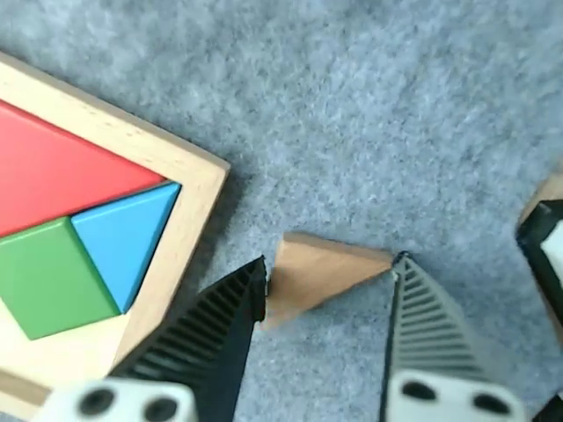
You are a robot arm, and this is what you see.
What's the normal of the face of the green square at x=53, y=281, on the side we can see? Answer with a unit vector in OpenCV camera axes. [-0.06, 0.34, -0.94]
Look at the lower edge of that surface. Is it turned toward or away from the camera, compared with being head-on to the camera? away from the camera
